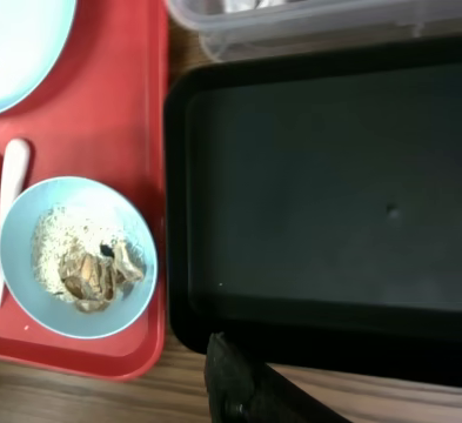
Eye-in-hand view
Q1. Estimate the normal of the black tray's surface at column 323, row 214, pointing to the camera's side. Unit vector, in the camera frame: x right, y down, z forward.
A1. (-0.01, 0.21, -0.98)

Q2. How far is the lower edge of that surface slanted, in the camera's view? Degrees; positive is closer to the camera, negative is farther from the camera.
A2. -13

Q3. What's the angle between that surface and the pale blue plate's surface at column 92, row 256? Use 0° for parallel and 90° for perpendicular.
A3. 13 degrees.

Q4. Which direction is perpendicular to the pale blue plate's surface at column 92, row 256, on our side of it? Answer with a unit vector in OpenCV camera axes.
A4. (0.13, 0.03, -0.99)

